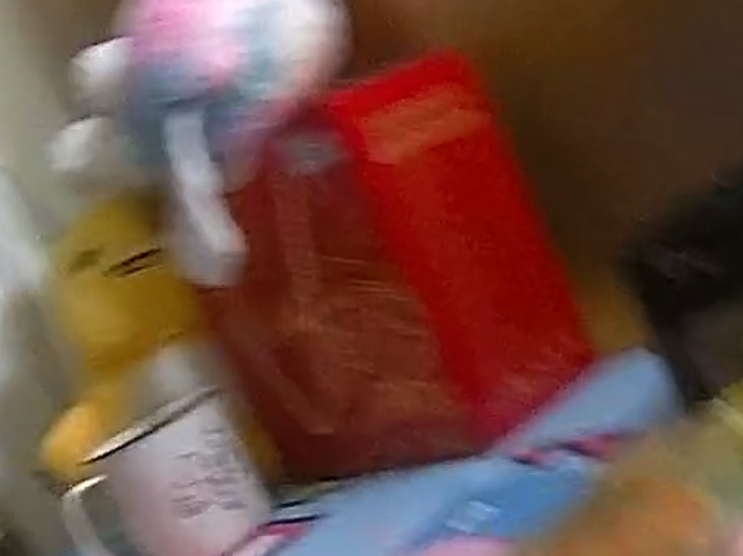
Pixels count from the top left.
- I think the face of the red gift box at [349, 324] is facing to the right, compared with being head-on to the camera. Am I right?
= Nope
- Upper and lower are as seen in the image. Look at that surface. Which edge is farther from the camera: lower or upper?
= The lower edge
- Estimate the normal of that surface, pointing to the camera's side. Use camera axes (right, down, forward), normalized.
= (-0.68, 0.39, -0.62)
